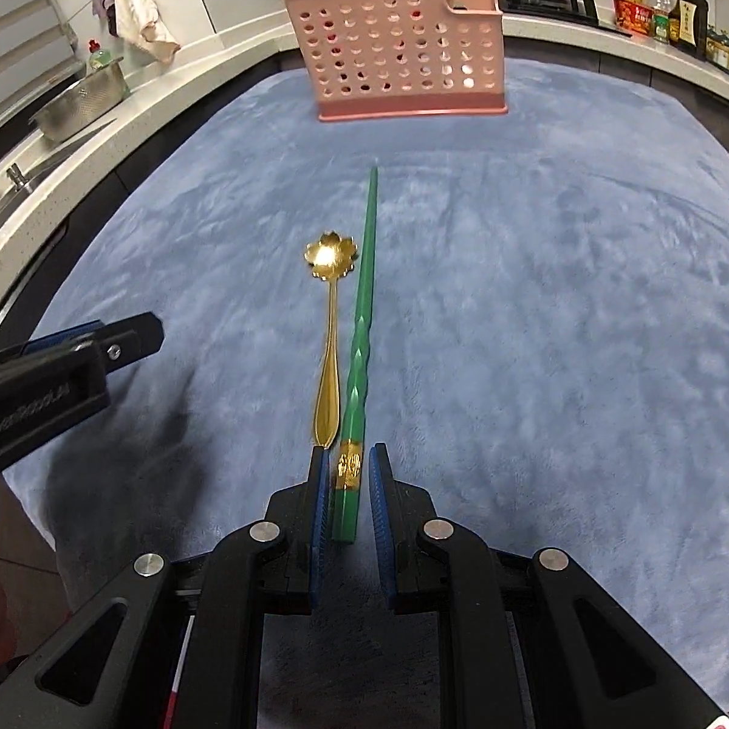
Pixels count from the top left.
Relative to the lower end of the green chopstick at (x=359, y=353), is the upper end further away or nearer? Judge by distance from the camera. further away
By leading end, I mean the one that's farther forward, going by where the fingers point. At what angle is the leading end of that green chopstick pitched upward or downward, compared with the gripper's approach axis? 45 degrees upward
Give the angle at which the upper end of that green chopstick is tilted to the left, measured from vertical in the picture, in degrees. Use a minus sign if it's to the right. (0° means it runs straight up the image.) -5
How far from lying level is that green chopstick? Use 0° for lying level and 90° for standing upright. 0 degrees
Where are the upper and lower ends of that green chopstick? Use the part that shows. (x=374, y=165) and (x=342, y=542)
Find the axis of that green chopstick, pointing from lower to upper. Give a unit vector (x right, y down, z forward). (0.07, -0.86, 0.51)
